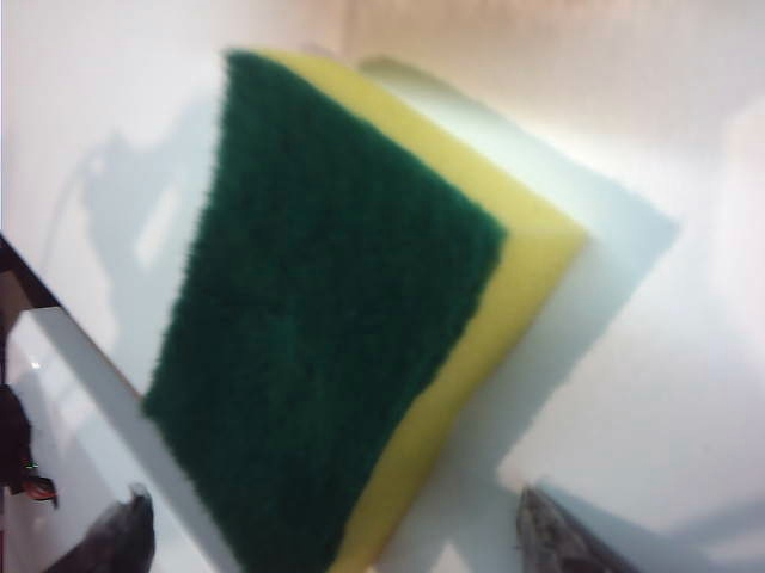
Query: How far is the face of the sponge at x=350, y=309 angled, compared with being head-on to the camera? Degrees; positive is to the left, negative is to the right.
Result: 48
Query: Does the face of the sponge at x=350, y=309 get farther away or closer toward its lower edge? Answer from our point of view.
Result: farther away
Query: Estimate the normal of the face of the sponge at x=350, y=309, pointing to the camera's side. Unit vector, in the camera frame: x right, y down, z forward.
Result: x=-0.69, y=0.10, z=-0.71
